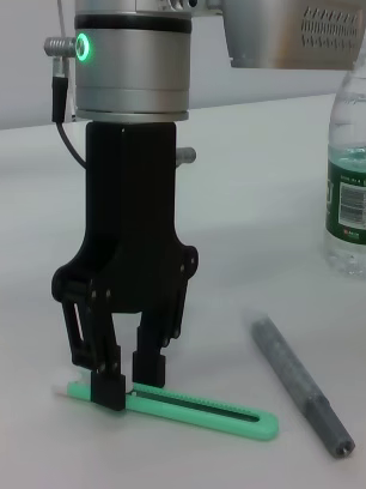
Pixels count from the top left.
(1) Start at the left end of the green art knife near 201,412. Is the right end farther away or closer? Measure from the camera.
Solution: closer
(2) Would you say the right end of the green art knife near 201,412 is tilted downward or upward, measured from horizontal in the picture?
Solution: down
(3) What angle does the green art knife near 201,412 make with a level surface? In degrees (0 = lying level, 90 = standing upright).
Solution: 2 deg
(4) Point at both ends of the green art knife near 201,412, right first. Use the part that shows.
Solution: 278,429 and 125,396
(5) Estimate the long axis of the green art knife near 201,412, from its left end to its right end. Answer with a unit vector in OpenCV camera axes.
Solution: (0.95, 0.14, -0.29)
